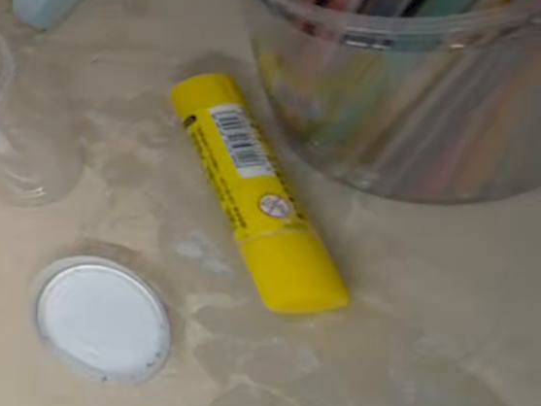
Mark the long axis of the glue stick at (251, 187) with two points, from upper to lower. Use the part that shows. (197, 76) and (313, 312)
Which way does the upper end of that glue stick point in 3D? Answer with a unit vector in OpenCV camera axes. [-0.30, -0.92, 0.26]
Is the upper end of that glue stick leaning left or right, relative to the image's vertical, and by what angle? 26° left
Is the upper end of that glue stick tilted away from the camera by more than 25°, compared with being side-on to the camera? nope
